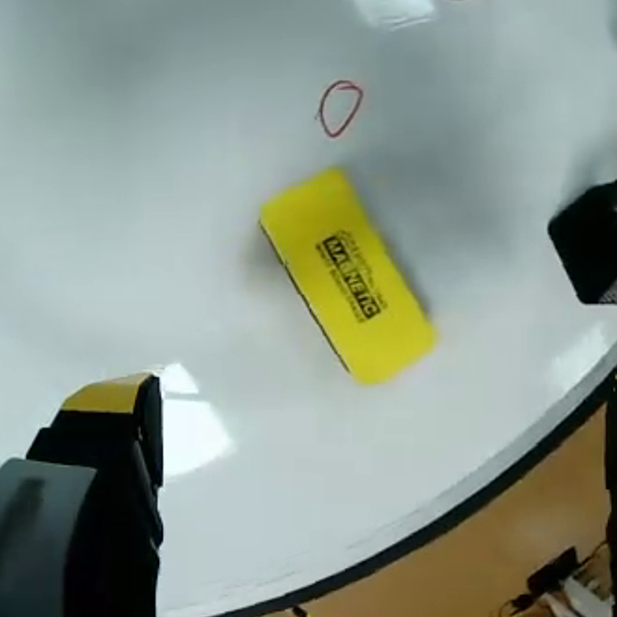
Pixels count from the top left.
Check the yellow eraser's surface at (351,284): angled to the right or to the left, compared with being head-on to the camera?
to the right

